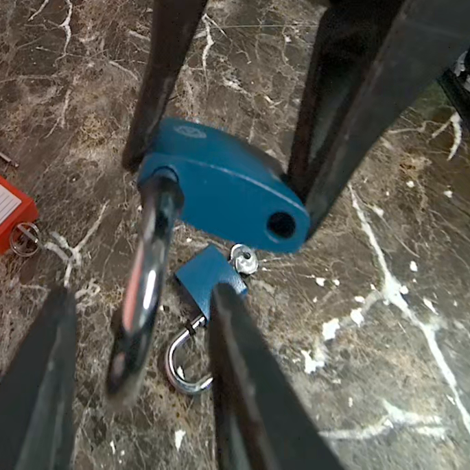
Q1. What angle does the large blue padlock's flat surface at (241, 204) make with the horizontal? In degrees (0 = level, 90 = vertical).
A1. 59°

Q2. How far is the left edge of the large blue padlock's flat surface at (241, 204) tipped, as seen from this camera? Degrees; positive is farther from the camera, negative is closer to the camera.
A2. -6

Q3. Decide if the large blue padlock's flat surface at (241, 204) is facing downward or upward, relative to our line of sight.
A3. Downward

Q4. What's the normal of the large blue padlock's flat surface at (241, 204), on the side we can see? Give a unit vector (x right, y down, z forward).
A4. [0.08, 0.48, -0.88]

